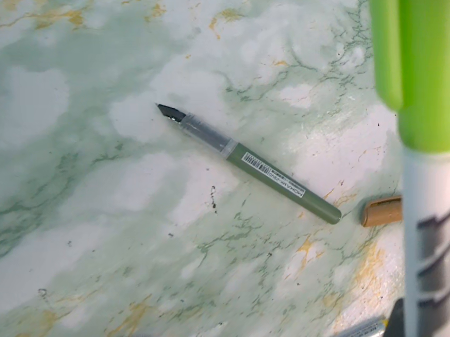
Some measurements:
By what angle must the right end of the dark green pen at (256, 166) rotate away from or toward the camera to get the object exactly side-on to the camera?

turn it 3 degrees toward the camera

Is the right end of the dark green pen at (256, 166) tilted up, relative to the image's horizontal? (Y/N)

N

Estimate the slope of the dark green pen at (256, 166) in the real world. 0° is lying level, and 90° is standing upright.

2 degrees

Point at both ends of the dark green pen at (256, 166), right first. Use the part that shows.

(339, 220) and (158, 103)

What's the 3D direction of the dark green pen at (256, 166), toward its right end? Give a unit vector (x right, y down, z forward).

[0.83, 0.56, 0.00]

